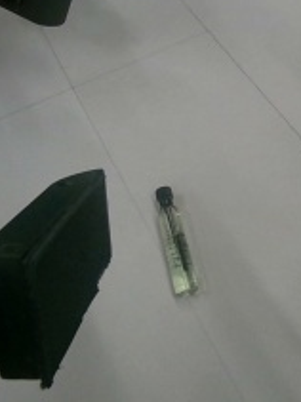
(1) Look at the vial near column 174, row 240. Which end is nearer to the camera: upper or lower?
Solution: the lower end
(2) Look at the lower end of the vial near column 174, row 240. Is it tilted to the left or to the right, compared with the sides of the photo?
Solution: to the right
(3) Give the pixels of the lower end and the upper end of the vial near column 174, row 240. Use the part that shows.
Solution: column 186, row 294 and column 162, row 187
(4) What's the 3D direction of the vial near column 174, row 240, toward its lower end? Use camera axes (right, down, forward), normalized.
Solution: [0.18, 0.87, -0.46]
